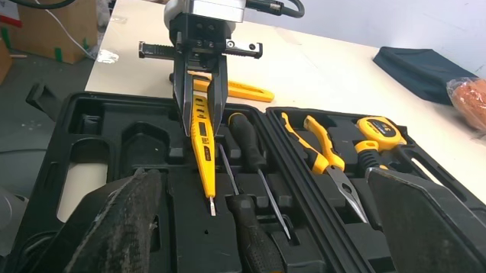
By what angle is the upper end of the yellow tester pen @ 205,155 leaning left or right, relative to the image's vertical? Left by 7 degrees.
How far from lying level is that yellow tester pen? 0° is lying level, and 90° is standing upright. 14 degrees.
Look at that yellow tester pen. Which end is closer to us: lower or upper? Lower.
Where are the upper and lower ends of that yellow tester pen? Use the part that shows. 197,95 and 213,215
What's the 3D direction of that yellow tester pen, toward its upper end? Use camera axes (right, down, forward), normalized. (-0.17, -0.79, 0.59)
